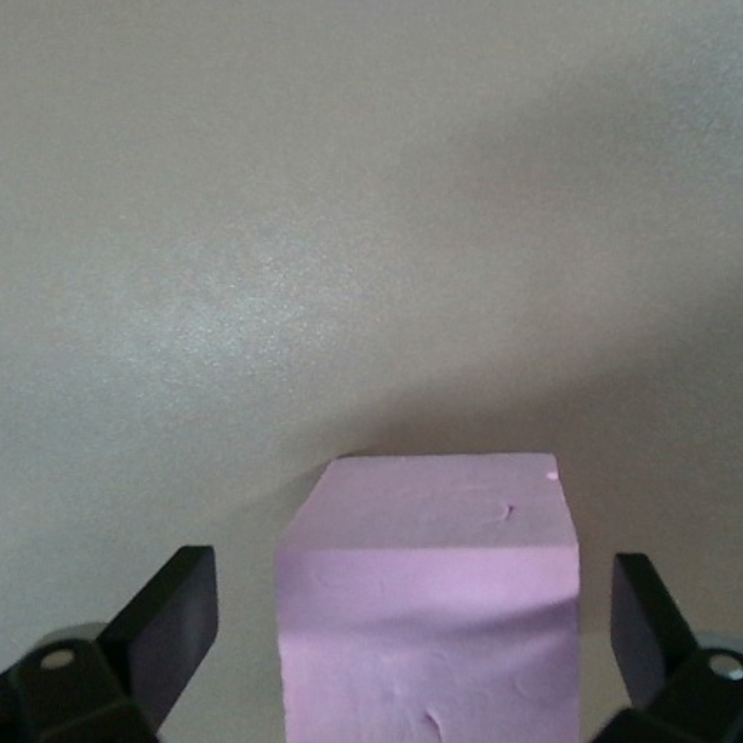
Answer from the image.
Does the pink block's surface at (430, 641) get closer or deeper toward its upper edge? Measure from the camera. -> Closer
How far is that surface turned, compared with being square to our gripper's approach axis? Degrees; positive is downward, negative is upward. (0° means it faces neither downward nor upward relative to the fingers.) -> 2
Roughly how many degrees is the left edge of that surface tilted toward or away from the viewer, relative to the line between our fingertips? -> 2 deg away
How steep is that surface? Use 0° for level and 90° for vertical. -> 3 deg
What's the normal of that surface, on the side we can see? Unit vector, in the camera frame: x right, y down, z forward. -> [-0.17, 0.17, -0.97]
